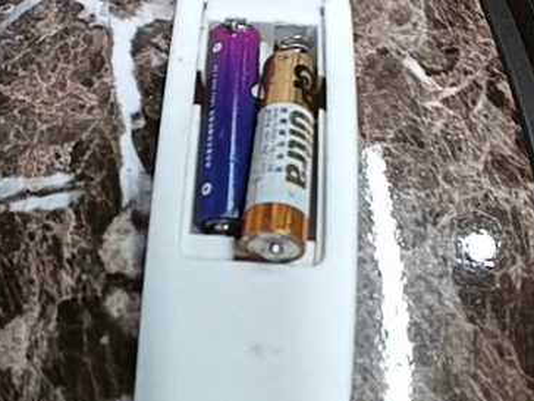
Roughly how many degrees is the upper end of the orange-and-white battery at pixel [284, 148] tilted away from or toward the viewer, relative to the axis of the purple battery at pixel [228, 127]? away from the viewer by 6 deg
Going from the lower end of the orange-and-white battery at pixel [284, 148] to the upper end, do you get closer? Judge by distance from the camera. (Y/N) N
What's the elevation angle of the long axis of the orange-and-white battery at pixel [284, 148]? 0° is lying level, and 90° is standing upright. 7 deg
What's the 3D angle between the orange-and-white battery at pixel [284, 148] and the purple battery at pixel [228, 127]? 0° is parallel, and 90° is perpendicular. 7 deg
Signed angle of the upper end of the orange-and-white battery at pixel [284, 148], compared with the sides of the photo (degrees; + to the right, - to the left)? 5
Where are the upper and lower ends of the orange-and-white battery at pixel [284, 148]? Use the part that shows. [293, 34] and [273, 262]
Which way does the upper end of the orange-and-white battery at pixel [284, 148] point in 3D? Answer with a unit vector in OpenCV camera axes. x=0.10, y=-0.87, z=0.48
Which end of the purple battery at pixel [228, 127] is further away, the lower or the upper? the upper end
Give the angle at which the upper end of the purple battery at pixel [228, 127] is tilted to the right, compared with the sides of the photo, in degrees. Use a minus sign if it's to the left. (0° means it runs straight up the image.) 6
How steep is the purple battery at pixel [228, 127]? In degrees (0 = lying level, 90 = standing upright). 0 deg
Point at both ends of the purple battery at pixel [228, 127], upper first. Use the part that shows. [238, 20] and [217, 233]
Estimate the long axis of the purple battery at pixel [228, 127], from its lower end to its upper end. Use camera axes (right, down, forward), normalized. x=0.07, y=-0.92, z=0.38
